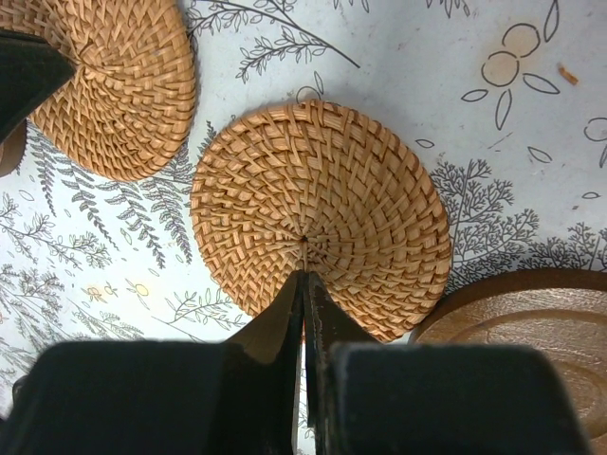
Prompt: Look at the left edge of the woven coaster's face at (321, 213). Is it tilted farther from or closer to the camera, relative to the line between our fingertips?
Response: farther from the camera

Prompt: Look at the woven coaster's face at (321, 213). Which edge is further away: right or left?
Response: the left edge

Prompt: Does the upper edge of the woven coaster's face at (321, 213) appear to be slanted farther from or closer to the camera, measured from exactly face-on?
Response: closer to the camera

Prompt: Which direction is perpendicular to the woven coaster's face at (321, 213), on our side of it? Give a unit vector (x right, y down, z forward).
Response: (-0.36, 0.42, -0.83)

